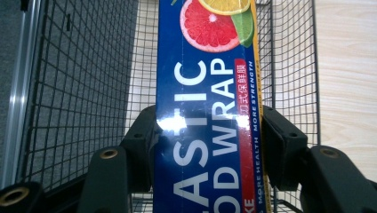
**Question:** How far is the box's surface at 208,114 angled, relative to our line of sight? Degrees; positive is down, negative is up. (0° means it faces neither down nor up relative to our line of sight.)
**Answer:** -10

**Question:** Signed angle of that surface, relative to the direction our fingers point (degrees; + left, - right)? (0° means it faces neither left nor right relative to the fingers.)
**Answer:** 3

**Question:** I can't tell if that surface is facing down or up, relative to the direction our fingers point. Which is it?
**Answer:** up

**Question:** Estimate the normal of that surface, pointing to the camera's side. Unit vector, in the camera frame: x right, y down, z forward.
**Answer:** (-0.05, -0.21, -0.98)

